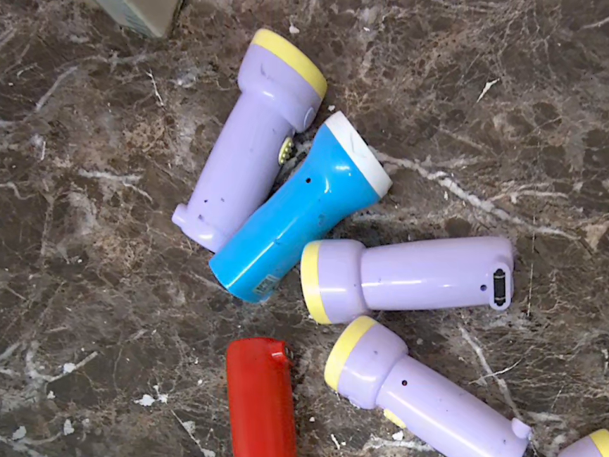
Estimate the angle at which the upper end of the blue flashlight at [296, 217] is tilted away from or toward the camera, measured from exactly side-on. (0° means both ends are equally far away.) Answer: 13 degrees toward the camera
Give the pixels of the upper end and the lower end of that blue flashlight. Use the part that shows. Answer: [366, 143] and [227, 289]
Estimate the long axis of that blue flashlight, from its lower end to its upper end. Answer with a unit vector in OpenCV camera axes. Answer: [0.70, -0.68, -0.22]
